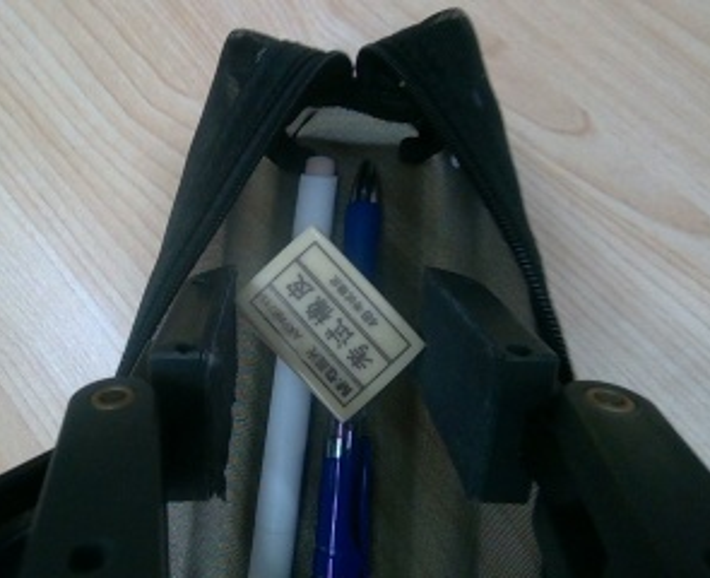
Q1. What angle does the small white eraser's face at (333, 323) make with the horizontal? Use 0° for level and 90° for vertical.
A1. 18 deg

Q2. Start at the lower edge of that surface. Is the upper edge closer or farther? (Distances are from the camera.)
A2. Closer

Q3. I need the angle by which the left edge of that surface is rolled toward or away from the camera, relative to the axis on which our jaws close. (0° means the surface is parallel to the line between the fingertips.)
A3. Away from the camera by 7 deg

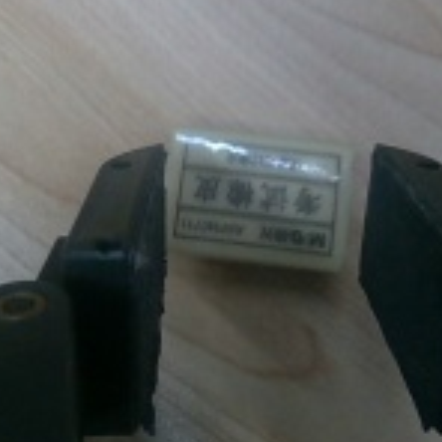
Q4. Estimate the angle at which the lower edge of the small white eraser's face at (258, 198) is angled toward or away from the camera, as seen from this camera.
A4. Toward the camera by 4 deg

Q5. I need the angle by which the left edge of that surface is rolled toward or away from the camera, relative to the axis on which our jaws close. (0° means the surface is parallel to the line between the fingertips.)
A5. Away from the camera by 4 deg

